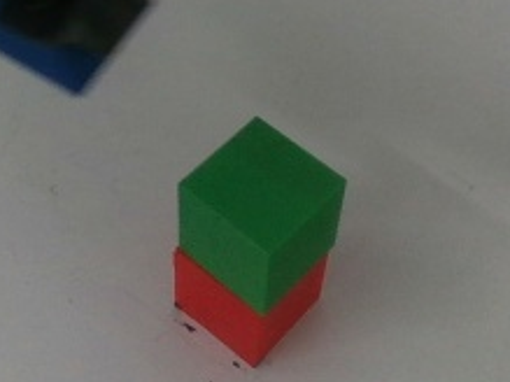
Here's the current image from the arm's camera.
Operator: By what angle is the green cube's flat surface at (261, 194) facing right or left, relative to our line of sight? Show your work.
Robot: Normal (right, down, forward): x=0.08, y=-0.54, z=-0.84
Result: 6 degrees right
